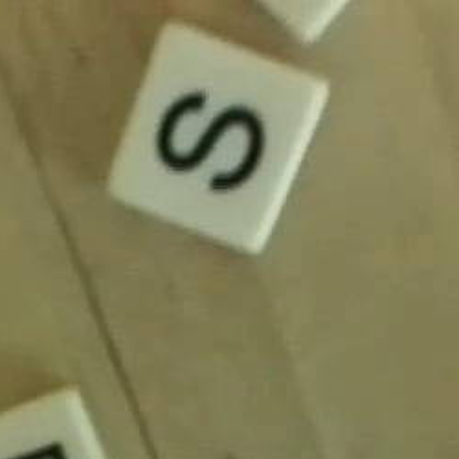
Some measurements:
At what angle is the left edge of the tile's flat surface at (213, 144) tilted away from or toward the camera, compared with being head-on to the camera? 4 deg away
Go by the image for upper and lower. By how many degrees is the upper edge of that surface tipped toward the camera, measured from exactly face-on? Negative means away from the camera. 1
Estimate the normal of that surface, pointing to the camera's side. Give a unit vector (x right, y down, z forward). [-0.05, 0.08, -1.00]
